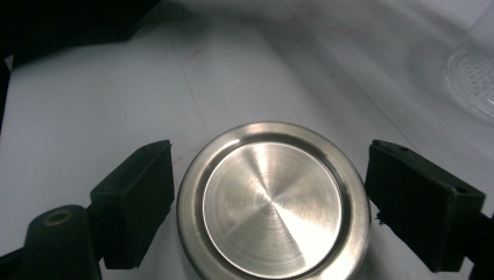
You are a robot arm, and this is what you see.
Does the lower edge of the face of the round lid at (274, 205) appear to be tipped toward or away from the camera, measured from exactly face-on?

Toward

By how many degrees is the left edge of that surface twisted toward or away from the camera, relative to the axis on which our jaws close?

5° away

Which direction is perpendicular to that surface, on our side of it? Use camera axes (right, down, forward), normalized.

[-0.08, -0.50, -0.87]

